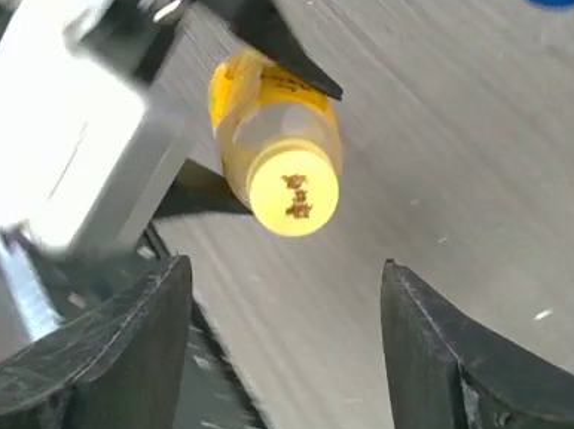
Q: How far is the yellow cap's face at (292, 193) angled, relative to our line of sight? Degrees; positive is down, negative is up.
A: 16
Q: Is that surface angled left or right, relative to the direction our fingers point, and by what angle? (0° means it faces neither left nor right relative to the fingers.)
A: 6° right.
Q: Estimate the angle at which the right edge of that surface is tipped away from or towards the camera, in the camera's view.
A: 5° away.
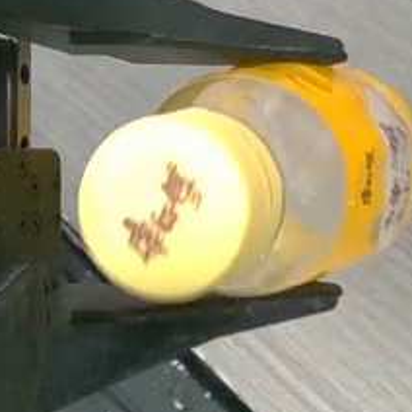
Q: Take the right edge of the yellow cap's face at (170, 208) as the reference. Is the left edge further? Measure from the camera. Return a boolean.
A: True
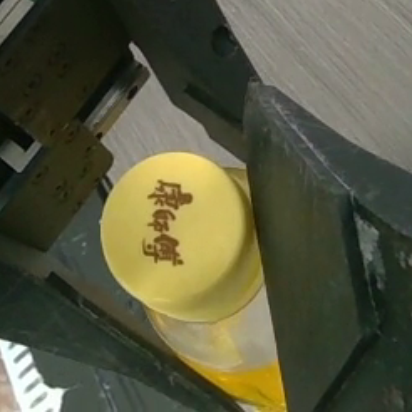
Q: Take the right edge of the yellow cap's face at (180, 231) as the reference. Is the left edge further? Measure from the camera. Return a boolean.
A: True
